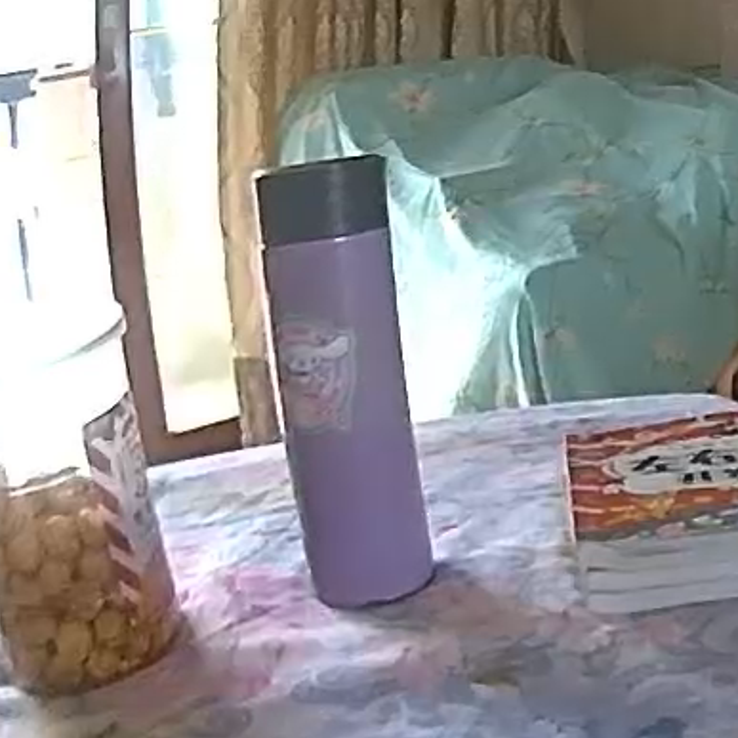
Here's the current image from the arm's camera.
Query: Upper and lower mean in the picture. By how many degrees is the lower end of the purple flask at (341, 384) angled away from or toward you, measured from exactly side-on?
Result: 8° away
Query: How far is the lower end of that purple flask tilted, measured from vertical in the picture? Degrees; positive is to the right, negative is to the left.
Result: 8
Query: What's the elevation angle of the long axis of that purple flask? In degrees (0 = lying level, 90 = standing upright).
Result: 86°
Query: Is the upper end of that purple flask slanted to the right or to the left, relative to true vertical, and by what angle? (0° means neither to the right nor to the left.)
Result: 1° right
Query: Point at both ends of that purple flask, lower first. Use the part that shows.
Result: (379, 607) and (320, 159)
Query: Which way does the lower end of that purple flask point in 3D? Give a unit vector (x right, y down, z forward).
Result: (0.14, 0.98, 0.13)
